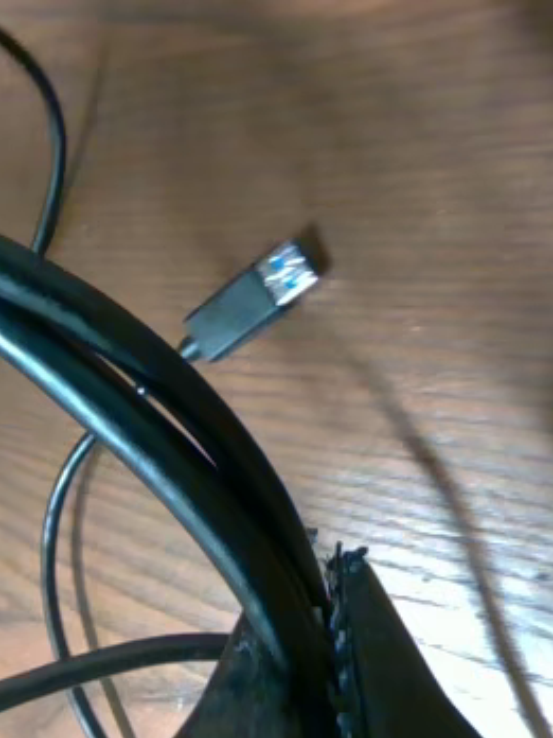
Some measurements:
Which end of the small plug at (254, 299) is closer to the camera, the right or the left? the right end
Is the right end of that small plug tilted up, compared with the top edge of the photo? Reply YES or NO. YES
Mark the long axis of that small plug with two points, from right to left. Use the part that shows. (328, 242) and (181, 355)
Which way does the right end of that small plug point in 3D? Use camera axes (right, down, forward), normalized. x=0.75, y=-0.53, z=-0.39
